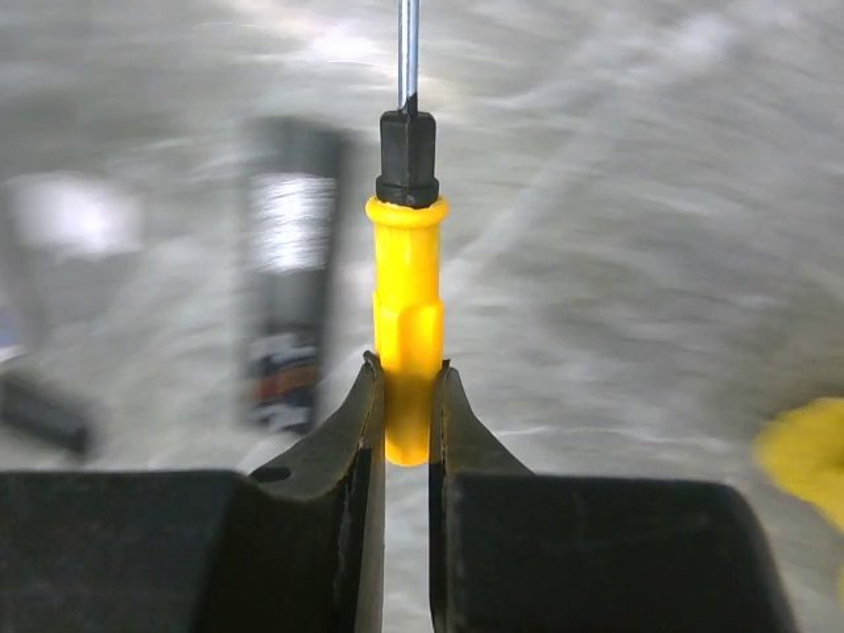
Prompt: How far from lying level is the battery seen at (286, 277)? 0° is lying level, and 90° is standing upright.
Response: 3°

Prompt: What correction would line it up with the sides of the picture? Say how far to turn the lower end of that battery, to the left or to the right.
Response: turn it 5° right

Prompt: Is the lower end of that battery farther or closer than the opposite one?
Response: farther

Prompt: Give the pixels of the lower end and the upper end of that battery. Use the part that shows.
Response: (274, 433) and (299, 119)

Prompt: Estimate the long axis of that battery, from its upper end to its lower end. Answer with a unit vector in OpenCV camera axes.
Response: x=-0.14, y=0.96, z=0.24

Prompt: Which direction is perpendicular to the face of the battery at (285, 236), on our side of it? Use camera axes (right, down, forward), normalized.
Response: x=-0.23, y=0.25, z=-0.94

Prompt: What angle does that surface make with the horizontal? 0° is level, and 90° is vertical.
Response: 1°

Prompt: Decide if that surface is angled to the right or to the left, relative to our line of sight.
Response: left

